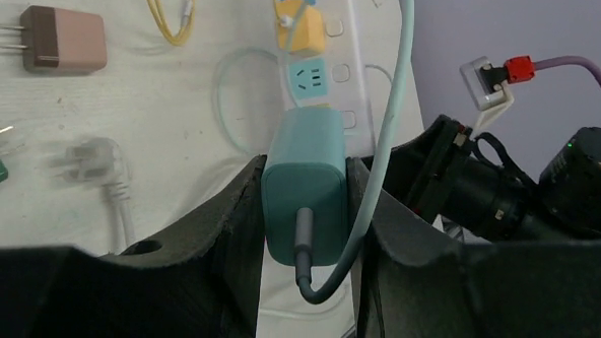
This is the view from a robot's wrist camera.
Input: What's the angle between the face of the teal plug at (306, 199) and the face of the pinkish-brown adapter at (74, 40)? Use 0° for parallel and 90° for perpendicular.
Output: 60 degrees
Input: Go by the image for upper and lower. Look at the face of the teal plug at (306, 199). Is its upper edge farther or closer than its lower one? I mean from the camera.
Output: Closer
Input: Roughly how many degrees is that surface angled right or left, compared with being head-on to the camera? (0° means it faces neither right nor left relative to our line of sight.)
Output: 7 degrees left
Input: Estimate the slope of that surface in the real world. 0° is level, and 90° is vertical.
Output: 57 degrees
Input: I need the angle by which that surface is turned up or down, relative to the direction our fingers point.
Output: 39 degrees up
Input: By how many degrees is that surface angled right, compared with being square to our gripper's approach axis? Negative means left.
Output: -5
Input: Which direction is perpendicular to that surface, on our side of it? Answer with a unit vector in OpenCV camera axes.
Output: (-0.13, 0.32, -0.94)
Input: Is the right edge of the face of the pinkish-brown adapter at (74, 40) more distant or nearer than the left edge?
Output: More distant
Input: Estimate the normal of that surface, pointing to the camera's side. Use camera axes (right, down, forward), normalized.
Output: (0.76, -0.05, -0.65)
